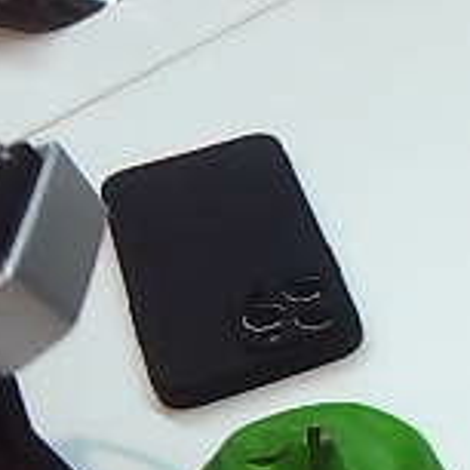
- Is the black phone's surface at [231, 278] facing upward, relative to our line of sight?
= yes
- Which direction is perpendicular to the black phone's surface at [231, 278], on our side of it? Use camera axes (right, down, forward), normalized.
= x=-0.27, y=-0.79, z=-0.56
